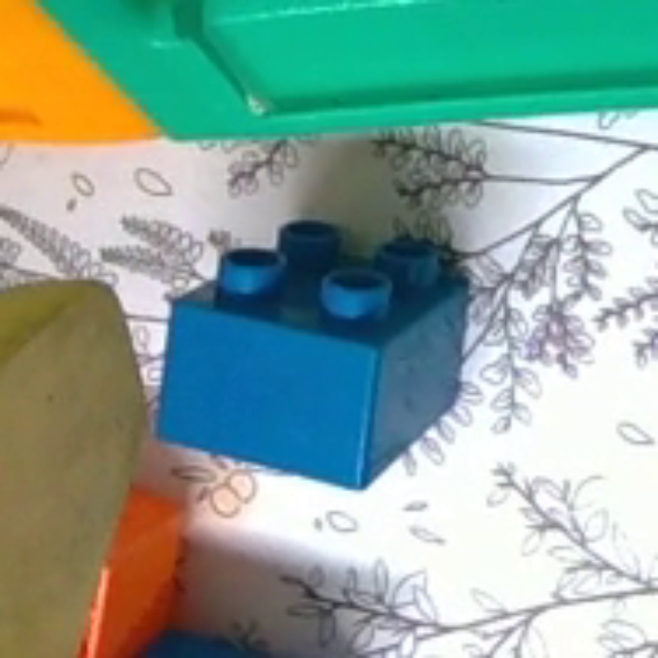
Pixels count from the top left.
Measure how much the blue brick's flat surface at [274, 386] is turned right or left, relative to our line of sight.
31 degrees left
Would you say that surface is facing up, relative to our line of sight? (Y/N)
N
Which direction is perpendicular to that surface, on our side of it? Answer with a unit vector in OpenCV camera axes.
[-0.45, 0.29, -0.84]
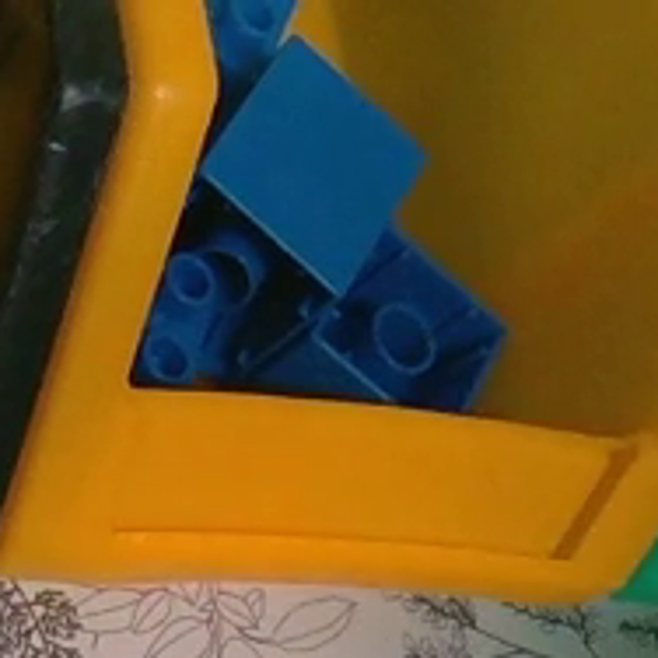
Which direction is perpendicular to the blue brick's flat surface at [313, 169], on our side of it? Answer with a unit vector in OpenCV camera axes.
[0.59, -0.46, -0.67]
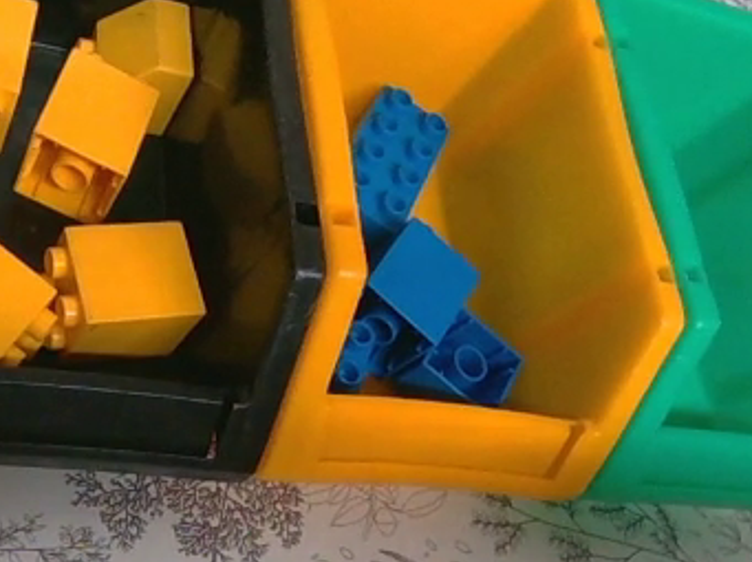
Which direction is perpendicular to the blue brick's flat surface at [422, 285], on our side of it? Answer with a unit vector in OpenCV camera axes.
[0.53, -0.46, -0.71]
